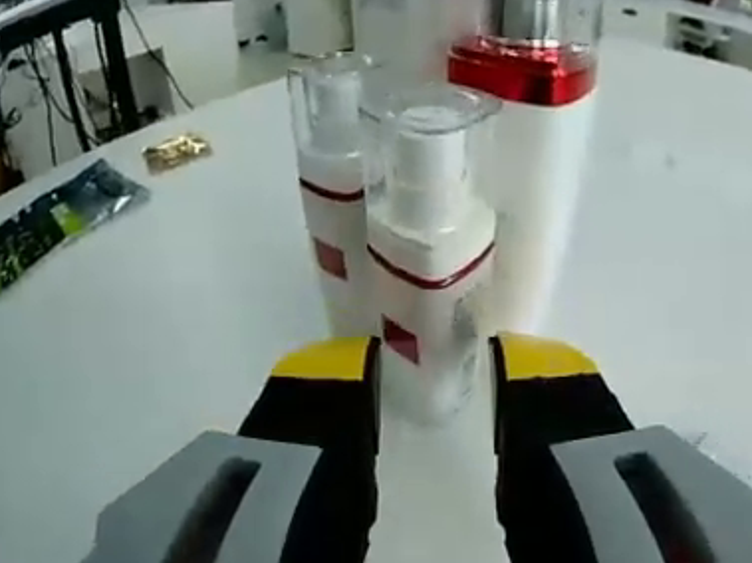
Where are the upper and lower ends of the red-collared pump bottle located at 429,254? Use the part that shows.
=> 423,83 and 436,423
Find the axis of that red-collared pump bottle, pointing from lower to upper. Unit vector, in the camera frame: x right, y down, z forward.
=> [-0.09, -0.81, -0.58]
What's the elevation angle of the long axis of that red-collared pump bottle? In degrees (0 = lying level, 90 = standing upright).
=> 82 degrees
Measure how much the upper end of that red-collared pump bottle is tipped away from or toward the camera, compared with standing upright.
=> 8 degrees away from the camera
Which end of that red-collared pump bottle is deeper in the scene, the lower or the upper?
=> the lower end
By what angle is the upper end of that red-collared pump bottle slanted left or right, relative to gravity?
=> 1 degree left
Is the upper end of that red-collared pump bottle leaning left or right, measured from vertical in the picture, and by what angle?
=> 2 degrees left
